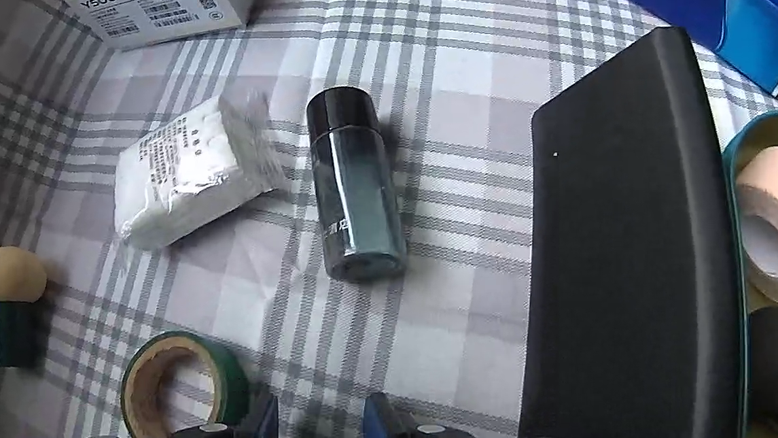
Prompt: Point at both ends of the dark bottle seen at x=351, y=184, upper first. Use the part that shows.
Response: x=332, y=87 and x=369, y=283

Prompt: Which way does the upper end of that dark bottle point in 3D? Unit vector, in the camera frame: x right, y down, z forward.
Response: (-0.18, -0.91, 0.38)

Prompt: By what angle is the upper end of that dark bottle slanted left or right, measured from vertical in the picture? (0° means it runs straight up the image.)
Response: 11° left

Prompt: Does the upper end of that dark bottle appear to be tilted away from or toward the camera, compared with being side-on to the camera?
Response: away from the camera

